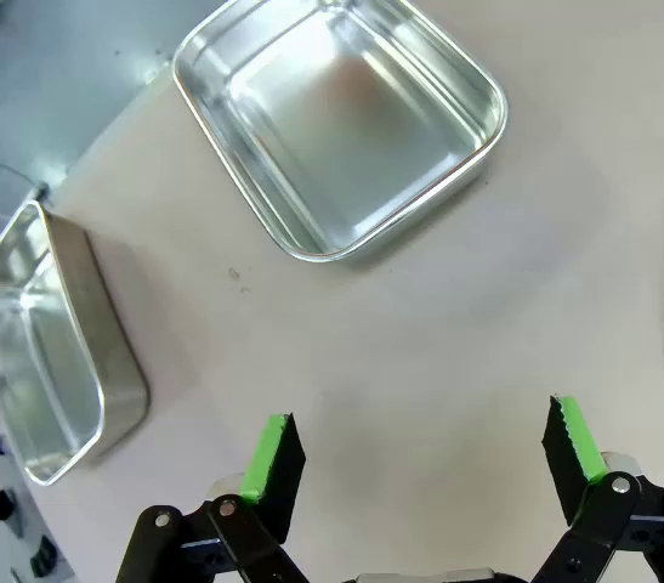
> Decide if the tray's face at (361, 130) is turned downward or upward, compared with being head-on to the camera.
up
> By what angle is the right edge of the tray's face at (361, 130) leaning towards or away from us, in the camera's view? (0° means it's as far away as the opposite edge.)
towards by 15 degrees
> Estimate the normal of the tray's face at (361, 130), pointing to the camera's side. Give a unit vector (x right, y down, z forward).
x=-0.30, y=-0.08, z=-0.95
